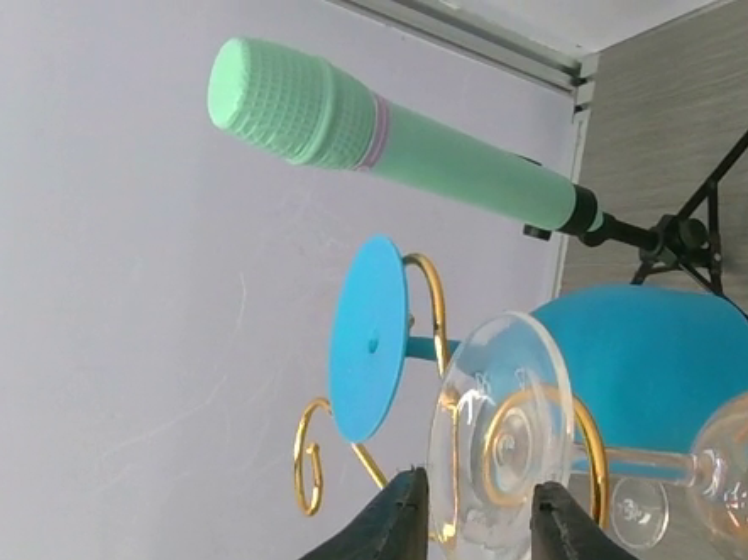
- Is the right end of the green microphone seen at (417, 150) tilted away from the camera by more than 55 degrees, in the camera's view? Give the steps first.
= Ends: right (603, 220); left (211, 73)
Axis, left to right (right, down, forward): (0.80, 0.15, 0.58)
Result: no
